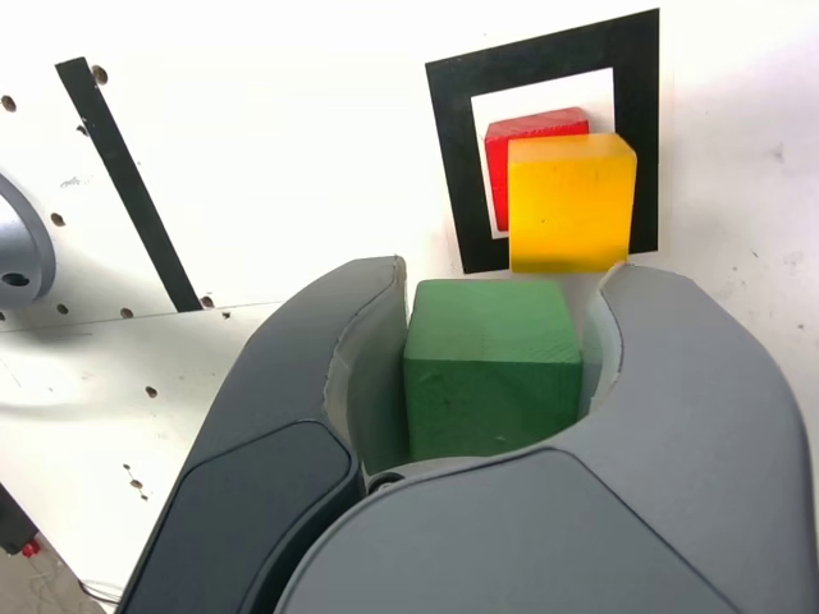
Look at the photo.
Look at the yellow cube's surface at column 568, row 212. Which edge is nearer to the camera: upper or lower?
The upper edge.

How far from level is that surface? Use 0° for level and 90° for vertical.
1°.

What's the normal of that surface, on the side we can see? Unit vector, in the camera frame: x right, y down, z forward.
(-0.19, 0.46, -0.87)

